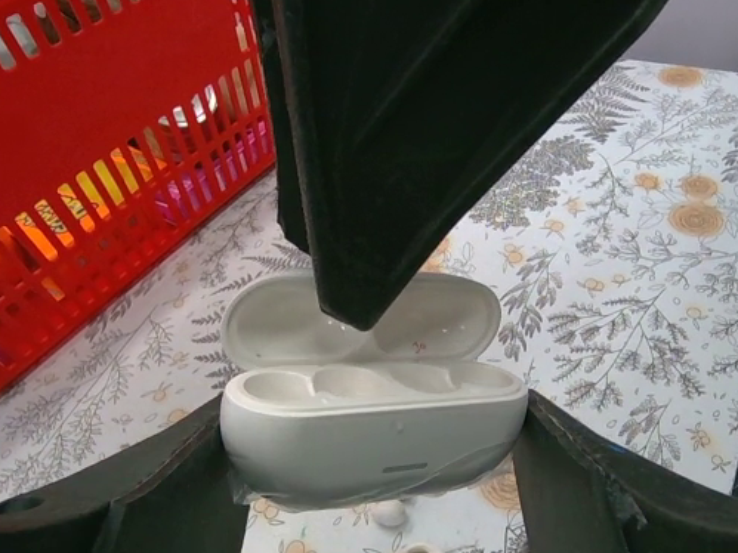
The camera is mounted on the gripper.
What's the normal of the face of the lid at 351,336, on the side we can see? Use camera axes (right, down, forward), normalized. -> [0.32, 0.11, -0.94]
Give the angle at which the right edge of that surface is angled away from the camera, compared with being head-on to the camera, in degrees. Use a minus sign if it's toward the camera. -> 18
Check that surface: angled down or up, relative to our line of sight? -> down
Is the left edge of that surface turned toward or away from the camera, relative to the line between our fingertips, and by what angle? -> 21 degrees toward the camera
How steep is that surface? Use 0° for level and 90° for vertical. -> 58 degrees
